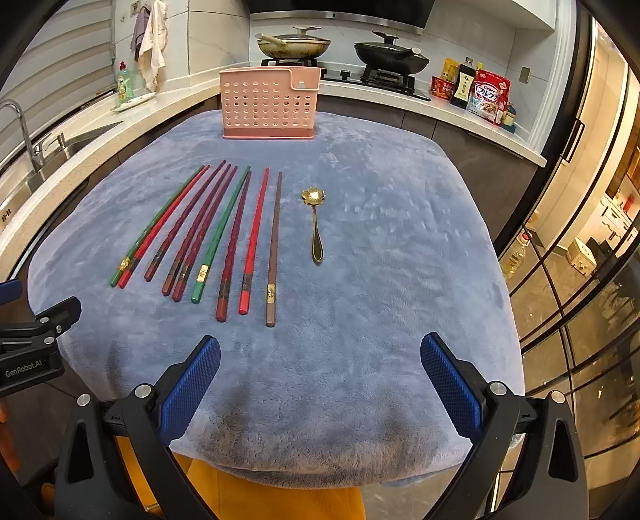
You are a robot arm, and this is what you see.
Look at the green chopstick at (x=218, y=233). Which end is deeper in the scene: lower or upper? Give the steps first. Ends: lower (x=194, y=303); upper (x=249, y=166)
Axis, upper to lower (right, down, forward): x=0.00, y=0.75, z=-0.66
Result: The upper end
